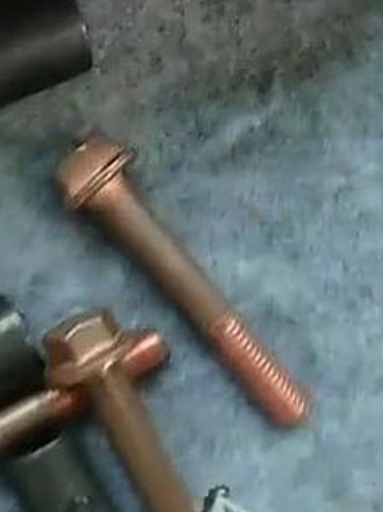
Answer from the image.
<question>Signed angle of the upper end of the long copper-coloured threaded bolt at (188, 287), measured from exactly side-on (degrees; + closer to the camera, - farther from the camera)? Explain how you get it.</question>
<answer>Ends: upper (71, 151); lower (301, 419)
Axis, lower to upper (right, down, forward): x=-0.65, y=-0.75, z=-0.08
Result: 6</answer>
